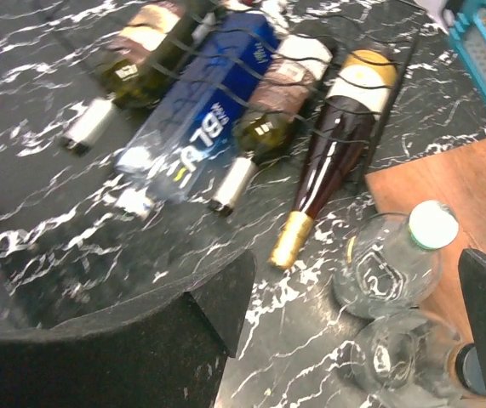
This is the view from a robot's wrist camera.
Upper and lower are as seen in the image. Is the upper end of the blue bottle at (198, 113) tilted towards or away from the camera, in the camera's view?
Away from the camera
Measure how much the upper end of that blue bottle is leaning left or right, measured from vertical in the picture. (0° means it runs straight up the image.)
Right by 34°
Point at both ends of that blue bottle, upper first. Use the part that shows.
(264, 16) and (130, 212)
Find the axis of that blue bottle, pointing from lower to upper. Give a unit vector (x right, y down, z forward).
[0.44, -0.84, 0.31]
